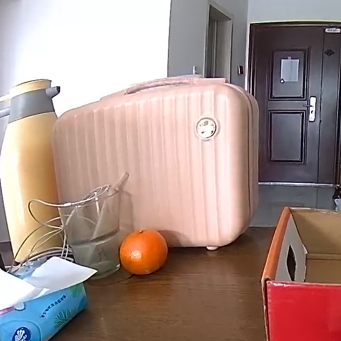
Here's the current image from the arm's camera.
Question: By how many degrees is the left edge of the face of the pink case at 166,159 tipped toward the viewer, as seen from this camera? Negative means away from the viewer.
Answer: -21

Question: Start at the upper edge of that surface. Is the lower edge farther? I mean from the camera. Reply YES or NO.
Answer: YES

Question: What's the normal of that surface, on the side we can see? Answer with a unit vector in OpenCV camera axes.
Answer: (-0.35, 0.17, -0.92)

